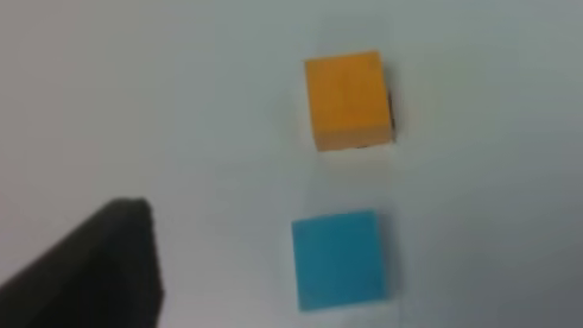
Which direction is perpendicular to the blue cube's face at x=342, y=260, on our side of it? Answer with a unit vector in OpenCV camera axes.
x=-0.08, y=-0.25, z=-0.97

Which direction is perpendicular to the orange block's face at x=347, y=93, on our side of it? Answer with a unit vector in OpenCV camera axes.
x=-0.10, y=-0.25, z=-0.96

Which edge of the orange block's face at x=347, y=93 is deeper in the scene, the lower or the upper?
Upper.

